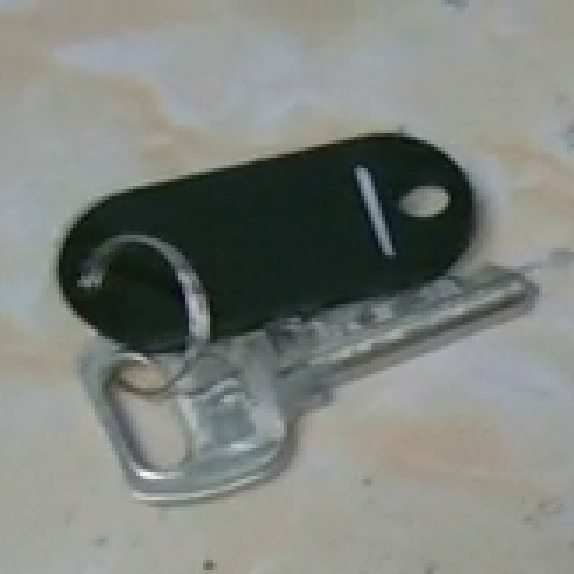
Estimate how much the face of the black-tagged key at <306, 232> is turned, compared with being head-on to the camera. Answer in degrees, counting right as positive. -14
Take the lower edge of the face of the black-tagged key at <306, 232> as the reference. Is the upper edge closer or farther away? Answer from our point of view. Farther away.
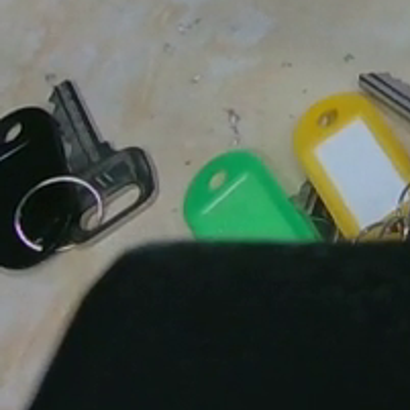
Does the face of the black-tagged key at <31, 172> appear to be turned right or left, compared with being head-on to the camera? Left.
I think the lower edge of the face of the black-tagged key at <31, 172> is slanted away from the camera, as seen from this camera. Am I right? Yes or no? No.
